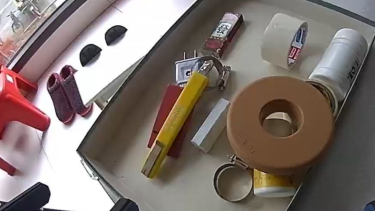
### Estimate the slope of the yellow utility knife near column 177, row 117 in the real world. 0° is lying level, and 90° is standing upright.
15 degrees

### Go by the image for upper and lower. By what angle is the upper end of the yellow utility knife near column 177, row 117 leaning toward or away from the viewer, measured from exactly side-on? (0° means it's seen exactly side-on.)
toward the viewer by 5 degrees

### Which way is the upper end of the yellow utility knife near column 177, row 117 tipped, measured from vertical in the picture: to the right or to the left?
to the right

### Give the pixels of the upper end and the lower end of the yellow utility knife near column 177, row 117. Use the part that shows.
column 210, row 60 and column 146, row 176

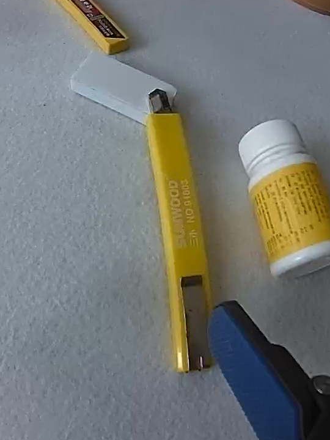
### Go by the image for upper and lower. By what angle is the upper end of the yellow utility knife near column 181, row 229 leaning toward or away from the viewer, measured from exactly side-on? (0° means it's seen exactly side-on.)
away from the viewer by 17 degrees

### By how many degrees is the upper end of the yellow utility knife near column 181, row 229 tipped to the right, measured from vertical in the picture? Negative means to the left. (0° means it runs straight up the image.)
-7

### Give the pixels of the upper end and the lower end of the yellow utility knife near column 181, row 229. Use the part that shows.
column 159, row 89 and column 191, row 371

